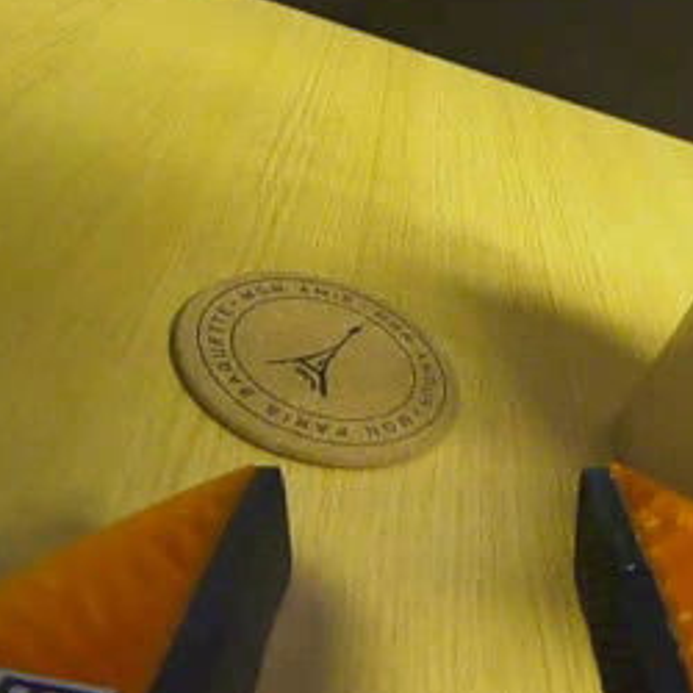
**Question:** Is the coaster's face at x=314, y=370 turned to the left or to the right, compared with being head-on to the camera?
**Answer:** Right

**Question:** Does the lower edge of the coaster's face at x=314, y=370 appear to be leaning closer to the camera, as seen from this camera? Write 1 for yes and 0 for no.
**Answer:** 1

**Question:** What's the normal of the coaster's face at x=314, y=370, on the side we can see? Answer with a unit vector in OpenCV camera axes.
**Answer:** x=0.30, y=-0.69, z=-0.66

